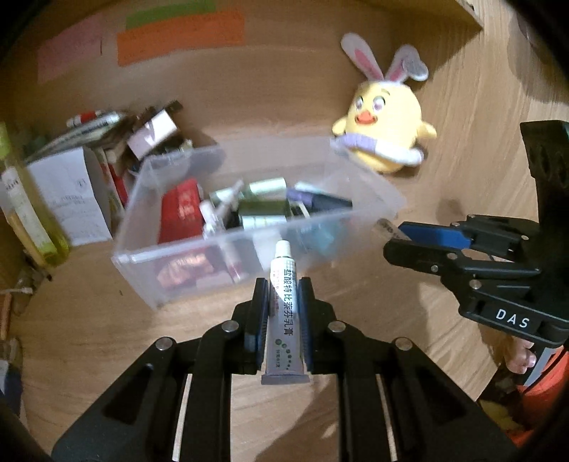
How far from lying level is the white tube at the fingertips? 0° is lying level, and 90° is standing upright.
2°
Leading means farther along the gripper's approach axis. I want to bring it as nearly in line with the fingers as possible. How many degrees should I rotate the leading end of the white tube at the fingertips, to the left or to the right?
turn it 1° right
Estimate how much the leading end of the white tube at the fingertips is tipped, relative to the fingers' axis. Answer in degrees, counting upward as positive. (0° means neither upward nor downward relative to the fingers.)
27
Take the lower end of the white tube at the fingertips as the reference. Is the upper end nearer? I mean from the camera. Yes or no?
no
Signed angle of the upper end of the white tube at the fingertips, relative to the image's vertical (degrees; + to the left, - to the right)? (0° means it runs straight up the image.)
1
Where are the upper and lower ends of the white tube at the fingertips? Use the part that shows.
<283, 240> and <285, 384>
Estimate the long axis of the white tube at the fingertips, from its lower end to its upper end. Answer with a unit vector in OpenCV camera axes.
[-0.02, -0.68, 0.74]
